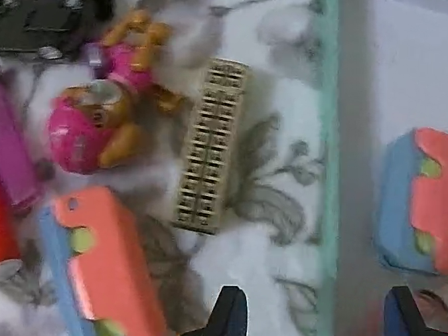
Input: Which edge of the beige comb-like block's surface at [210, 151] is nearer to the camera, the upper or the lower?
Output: The lower edge
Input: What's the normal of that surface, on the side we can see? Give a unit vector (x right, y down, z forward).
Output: [0.06, -0.30, -0.95]
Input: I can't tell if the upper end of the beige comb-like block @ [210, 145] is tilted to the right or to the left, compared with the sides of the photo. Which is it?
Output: To the right
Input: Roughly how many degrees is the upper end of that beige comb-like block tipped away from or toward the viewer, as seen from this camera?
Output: Away from the viewer by 21 deg
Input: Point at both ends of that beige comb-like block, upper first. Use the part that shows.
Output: [231, 61] and [192, 231]
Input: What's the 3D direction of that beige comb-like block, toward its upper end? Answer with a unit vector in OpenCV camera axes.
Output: [0.19, -0.93, 0.31]
